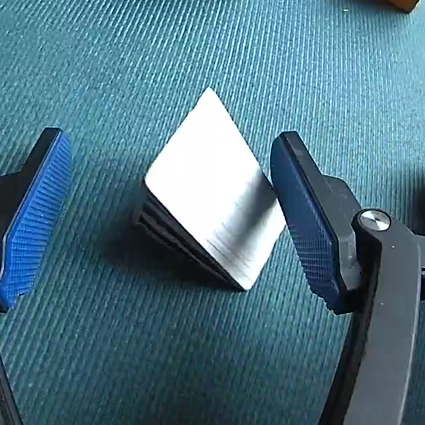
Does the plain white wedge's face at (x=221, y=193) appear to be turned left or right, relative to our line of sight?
right
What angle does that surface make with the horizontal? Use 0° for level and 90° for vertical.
43 degrees
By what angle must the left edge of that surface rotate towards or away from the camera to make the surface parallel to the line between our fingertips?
turn it away from the camera by 42 degrees
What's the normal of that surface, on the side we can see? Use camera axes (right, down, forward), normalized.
[0.76, 0.15, -0.64]
